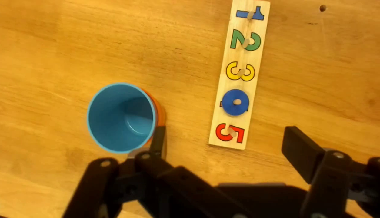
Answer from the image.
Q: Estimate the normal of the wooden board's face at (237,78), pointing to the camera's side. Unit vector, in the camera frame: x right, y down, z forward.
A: [-0.08, 0.01, -1.00]
